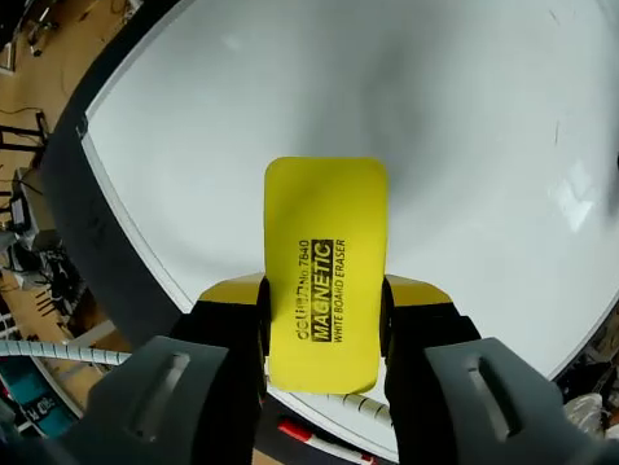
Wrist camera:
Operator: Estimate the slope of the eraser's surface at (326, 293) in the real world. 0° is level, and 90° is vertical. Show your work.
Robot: Normal (right, down, forward): x=-0.06, y=0.10, z=-0.99
Up: x=-0.12, y=0.23, z=-0.97
Result: 8°
